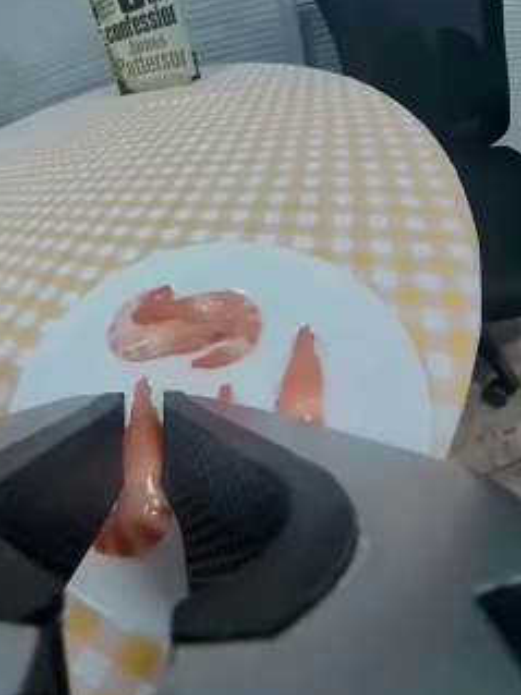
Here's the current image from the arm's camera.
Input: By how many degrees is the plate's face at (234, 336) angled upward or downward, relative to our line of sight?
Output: up by 33°
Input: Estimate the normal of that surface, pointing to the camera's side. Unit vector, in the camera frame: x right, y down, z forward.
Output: [-0.04, -0.51, -0.86]
